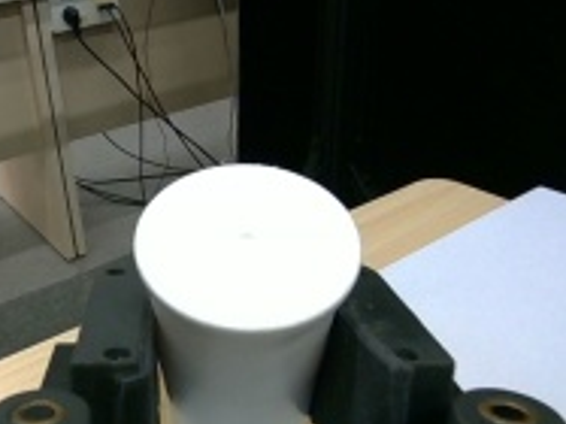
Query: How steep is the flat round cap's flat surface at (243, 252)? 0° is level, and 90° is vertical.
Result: 24 degrees.
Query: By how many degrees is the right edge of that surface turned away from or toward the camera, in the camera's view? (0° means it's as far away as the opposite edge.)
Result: 4 degrees away from the camera.
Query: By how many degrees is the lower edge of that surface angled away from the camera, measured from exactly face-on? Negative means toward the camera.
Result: -36
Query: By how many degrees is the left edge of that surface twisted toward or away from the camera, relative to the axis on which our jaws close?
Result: 2 degrees away from the camera.
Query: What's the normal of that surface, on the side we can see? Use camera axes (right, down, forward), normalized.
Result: [0.10, -0.63, -0.77]
